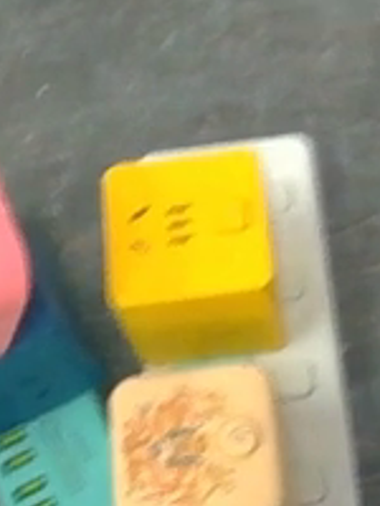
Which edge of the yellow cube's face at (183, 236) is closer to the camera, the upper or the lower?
lower

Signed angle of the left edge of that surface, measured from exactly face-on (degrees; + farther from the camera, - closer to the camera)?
11

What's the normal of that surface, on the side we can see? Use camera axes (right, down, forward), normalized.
x=-0.16, y=-0.44, z=-0.88

